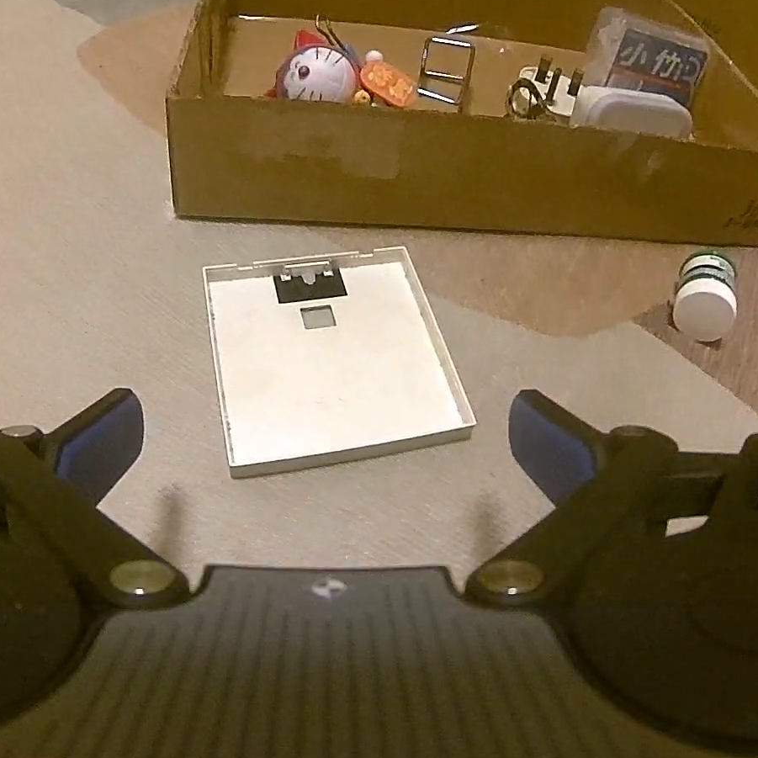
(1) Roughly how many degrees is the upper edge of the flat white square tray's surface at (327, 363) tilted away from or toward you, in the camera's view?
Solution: 33° away
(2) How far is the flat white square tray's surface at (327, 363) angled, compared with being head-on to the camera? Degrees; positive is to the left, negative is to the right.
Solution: -3
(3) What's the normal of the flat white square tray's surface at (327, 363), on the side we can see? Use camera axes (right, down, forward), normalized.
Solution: x=0.11, y=-0.53, z=-0.84
